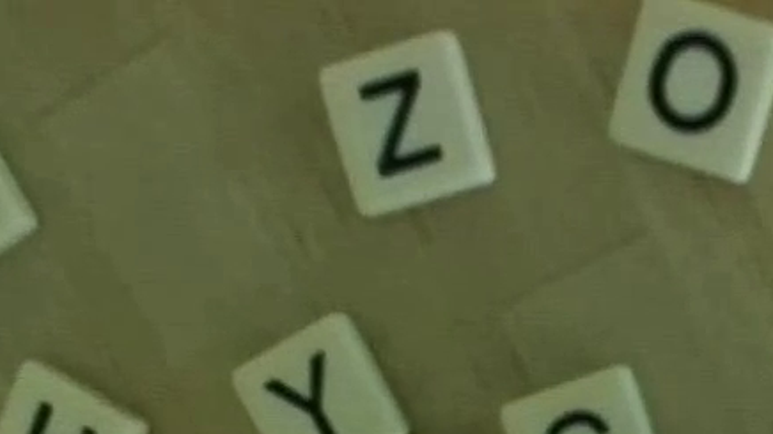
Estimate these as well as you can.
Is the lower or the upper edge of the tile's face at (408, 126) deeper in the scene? upper
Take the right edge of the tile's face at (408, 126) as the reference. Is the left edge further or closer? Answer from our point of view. further
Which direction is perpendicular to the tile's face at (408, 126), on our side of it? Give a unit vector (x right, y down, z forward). [-0.38, -0.09, -0.92]
